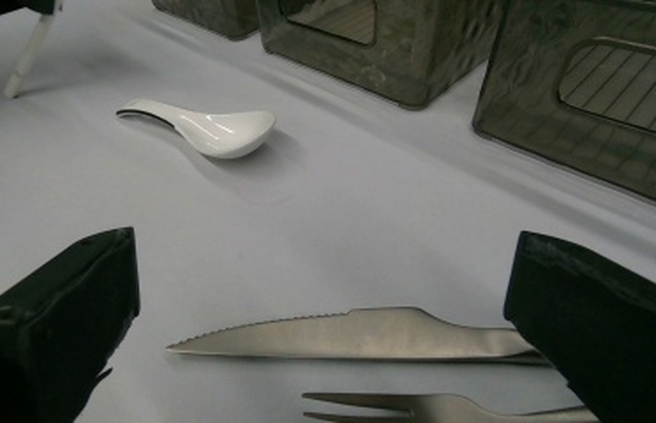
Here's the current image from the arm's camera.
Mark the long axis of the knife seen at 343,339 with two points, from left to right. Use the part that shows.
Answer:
169,339 and 542,338
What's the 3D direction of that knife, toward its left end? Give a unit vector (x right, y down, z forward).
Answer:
(-1.00, 0.05, 0.03)
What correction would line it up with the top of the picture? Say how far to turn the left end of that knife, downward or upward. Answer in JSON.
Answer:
{"turn": "none", "degrees": 0}
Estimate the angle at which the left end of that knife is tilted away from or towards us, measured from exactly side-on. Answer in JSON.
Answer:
{"direction": "none", "degrees": 0}
